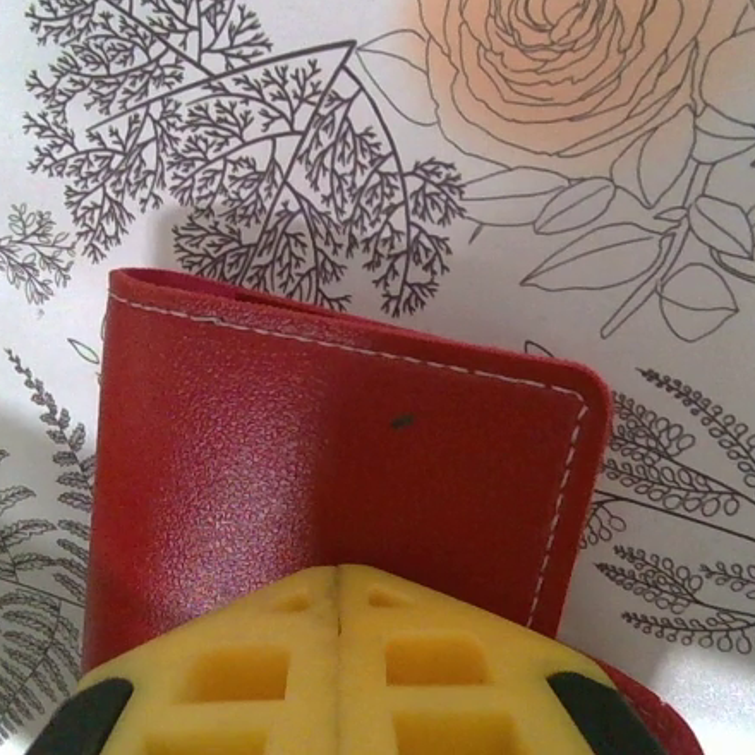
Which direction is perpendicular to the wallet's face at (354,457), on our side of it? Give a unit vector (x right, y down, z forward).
(-0.20, 0.22, -0.95)

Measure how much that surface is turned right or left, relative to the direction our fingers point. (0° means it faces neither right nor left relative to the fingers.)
16° left.

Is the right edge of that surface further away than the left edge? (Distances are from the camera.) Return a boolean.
False

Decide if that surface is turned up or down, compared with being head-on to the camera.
Down.

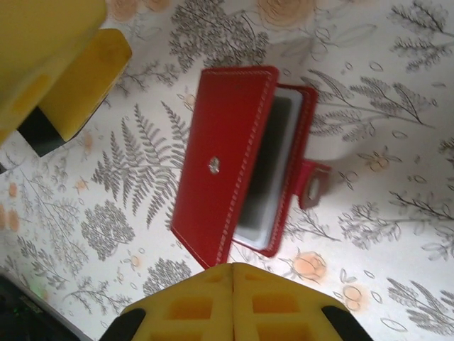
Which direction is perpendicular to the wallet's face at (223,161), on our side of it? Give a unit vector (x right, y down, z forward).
(-0.81, -0.15, -0.57)

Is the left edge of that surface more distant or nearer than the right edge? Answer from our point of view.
More distant.

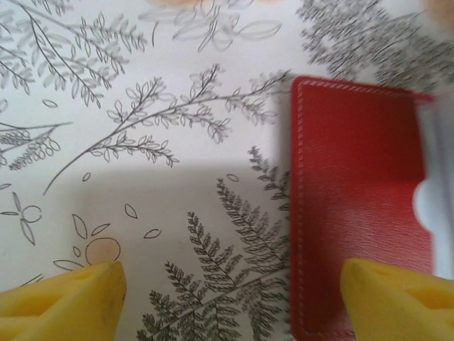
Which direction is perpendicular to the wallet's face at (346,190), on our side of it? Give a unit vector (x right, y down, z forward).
(0.14, -0.14, -0.98)

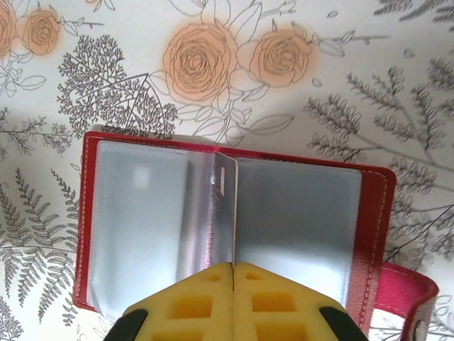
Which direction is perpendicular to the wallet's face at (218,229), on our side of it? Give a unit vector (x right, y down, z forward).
(-0.29, 0.07, -0.95)

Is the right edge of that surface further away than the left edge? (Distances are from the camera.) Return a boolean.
False

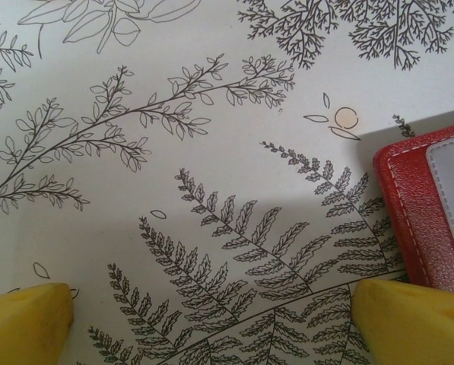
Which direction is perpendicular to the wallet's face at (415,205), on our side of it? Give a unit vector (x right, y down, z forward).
(0.14, 0.04, -0.99)

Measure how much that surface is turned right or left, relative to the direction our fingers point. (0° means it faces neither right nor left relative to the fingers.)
7° right.

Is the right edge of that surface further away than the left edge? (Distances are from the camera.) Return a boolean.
True

